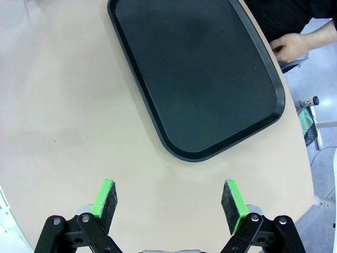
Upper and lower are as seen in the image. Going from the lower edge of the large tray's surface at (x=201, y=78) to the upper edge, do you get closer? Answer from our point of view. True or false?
false

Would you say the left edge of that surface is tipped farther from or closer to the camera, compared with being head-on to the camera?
closer to the camera

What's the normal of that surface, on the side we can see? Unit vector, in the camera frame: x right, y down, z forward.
(0.18, -0.07, -0.98)

